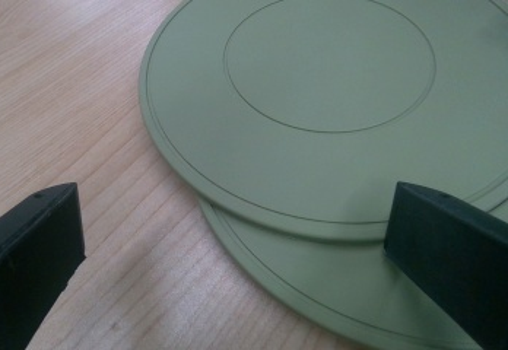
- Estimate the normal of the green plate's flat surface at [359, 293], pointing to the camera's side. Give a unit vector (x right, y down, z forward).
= (0.07, -0.43, -0.90)
